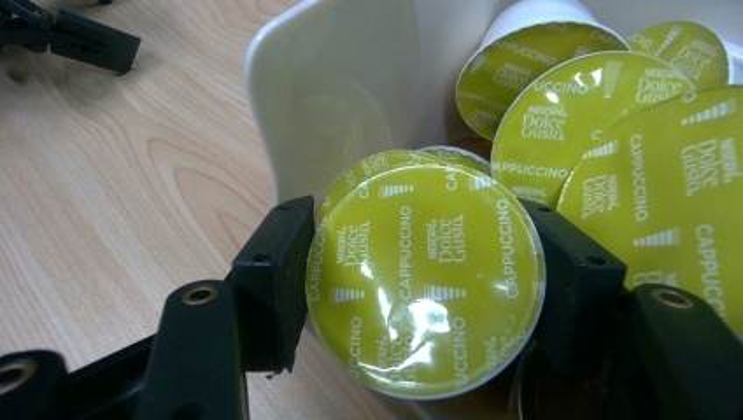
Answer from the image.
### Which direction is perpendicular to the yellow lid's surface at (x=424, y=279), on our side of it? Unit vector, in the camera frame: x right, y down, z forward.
x=-0.18, y=-0.25, z=-0.95

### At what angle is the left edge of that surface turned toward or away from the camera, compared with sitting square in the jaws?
11 degrees away

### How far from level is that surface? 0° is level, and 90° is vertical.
19 degrees

